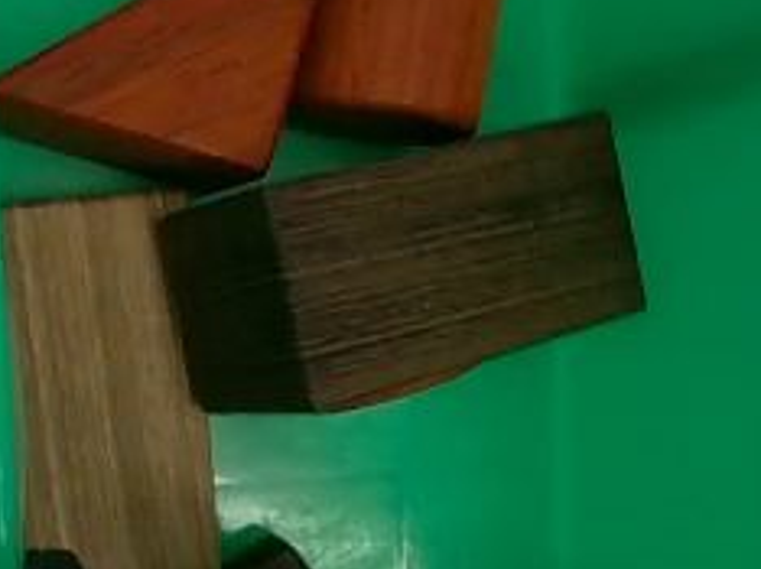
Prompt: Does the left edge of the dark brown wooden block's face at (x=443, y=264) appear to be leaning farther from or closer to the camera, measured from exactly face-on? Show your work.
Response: Normal (right, down, forward): (0.61, -0.12, -0.78)
Result: closer to the camera

